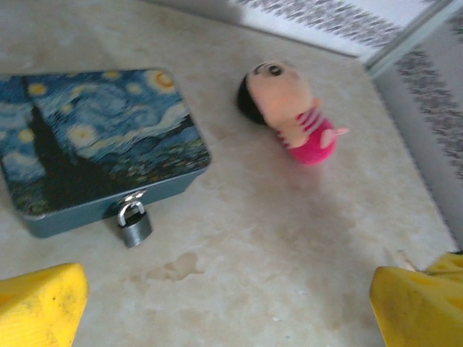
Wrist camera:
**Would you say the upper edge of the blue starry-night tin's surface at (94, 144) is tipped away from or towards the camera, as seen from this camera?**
Away from the camera.

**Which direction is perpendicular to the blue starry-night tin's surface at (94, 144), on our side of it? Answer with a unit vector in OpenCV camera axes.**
x=0.46, y=-0.41, z=-0.79

